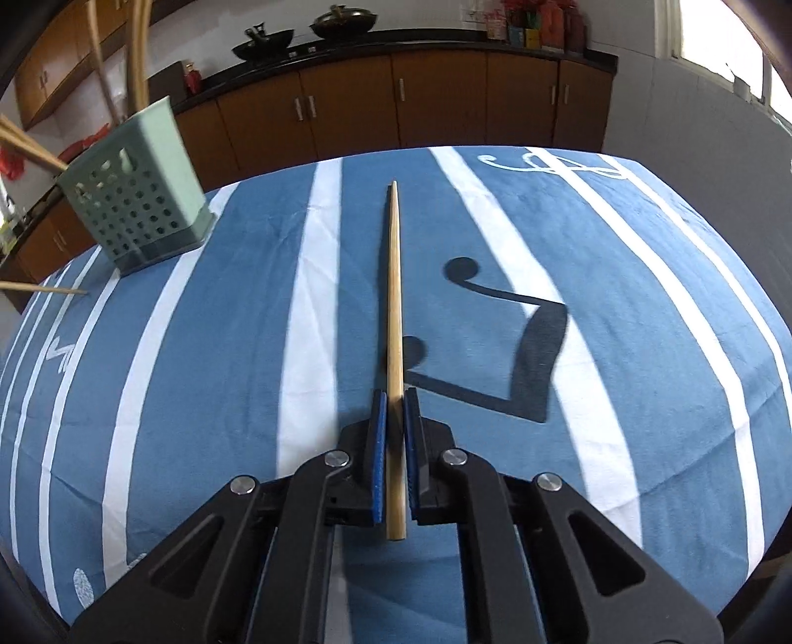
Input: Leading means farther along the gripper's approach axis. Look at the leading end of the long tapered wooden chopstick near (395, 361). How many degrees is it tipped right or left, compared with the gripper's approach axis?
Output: left by 1 degree
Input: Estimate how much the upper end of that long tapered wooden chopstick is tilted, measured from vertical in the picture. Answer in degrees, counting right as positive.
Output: 0
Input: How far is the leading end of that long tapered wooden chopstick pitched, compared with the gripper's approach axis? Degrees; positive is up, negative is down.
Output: 34
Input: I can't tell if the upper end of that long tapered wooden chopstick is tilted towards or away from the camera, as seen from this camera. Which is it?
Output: away
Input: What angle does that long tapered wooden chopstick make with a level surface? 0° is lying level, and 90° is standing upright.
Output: 2 degrees
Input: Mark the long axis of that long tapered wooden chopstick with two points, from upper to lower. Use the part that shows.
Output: (394, 181) and (396, 540)
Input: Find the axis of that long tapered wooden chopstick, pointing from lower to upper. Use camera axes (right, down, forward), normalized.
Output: (-0.01, -0.76, 0.65)
